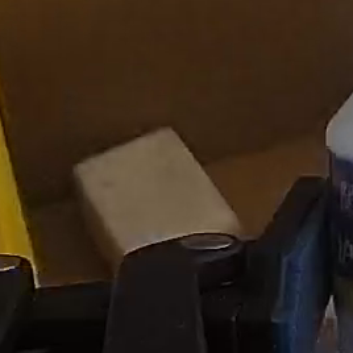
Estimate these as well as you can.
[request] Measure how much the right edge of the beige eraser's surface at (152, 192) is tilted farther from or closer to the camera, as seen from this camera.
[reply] closer to the camera by 5 deg
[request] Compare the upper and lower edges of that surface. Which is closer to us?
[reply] the lower edge
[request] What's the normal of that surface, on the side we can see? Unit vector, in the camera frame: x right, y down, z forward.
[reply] x=-0.05, y=-0.60, z=-0.79
